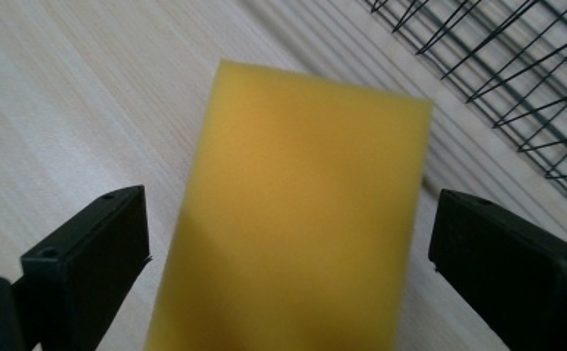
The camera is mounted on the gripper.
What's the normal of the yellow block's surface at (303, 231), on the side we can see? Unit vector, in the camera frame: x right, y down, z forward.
[0.03, -0.11, -0.99]

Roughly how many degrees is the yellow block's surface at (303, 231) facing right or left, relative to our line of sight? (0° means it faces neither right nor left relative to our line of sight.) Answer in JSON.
{"direction": "right", "degrees": 5}

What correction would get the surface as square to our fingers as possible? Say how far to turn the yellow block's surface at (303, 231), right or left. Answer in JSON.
{"turn": "right", "degrees": 4}

